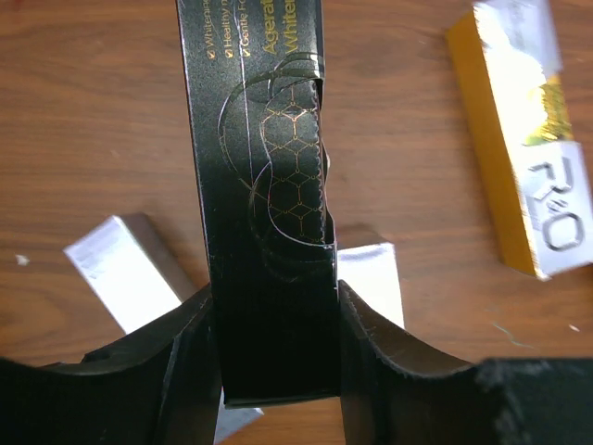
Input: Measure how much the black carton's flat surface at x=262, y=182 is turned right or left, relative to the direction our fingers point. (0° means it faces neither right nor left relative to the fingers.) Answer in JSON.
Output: {"direction": "right", "degrees": 1}
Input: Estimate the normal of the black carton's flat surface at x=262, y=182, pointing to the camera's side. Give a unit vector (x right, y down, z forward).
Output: [0.01, 0.13, -0.99]
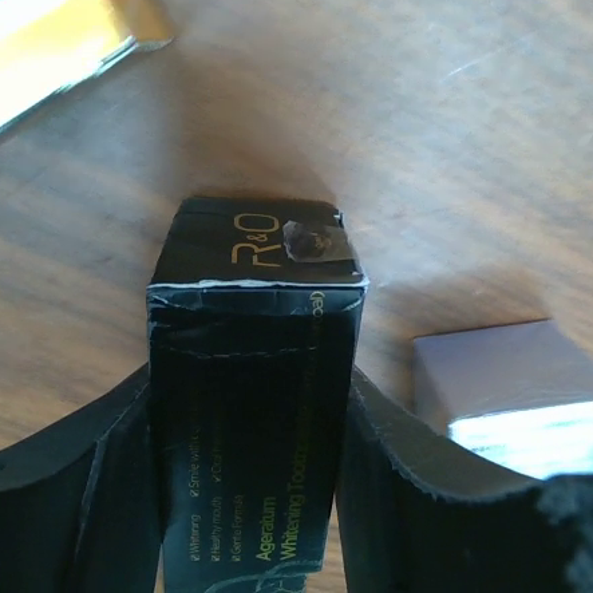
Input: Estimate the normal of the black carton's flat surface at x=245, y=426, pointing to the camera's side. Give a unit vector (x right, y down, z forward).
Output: [0.08, 0.46, -0.88]
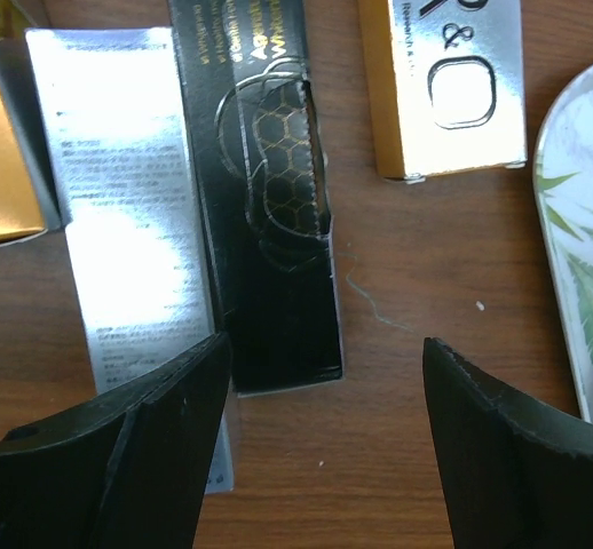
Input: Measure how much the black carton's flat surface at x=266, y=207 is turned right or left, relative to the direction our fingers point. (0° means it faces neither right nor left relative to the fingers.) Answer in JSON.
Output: {"direction": "right", "degrees": 1}
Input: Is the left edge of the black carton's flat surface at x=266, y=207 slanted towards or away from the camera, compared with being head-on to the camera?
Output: away
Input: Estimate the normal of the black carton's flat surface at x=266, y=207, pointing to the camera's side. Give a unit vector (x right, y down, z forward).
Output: [-0.08, 0.27, -0.96]
